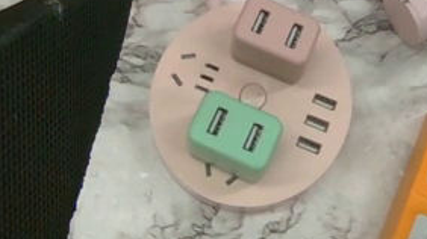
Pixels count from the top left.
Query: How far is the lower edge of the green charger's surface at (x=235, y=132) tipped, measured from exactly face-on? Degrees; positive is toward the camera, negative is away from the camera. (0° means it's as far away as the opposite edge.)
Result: 6
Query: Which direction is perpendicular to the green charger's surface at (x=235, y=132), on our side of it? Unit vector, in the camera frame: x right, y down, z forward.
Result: x=0.00, y=-0.12, z=-0.99
